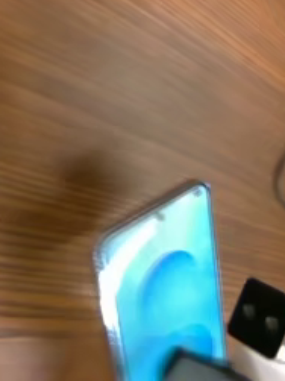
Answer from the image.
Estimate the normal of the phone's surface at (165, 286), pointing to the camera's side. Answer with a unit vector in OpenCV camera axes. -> x=0.59, y=0.28, z=-0.75
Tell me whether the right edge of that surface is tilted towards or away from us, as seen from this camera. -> Away.
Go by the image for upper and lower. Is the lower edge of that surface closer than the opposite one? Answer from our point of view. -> Nope.
